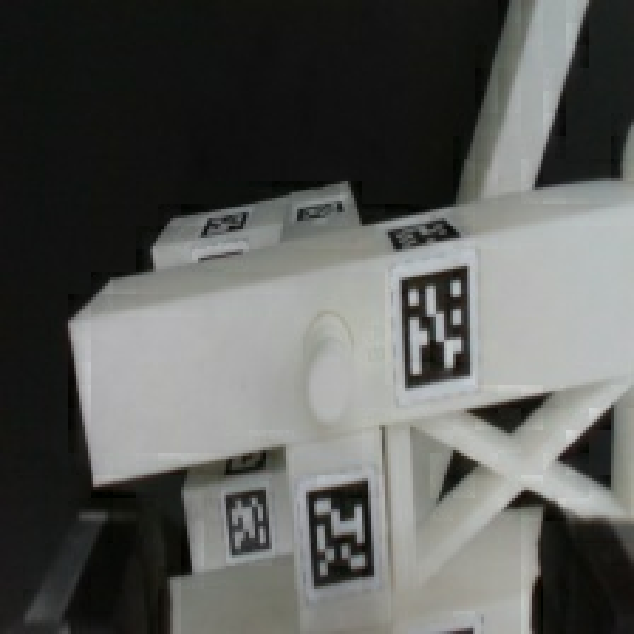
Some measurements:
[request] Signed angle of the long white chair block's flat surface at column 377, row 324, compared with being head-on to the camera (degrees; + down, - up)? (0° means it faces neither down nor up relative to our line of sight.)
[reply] 15
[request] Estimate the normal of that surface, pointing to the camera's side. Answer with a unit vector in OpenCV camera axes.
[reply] [0.02, 0.25, -0.97]
